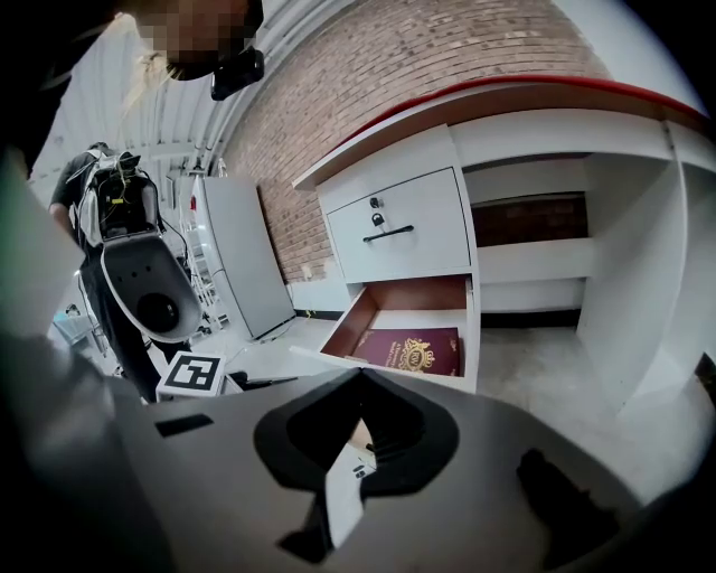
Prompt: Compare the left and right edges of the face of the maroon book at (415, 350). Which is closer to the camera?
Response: right

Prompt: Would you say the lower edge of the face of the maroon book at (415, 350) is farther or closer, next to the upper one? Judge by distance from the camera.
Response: closer

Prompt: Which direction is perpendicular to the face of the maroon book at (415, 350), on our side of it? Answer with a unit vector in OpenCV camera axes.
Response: (-0.39, -0.81, -0.44)

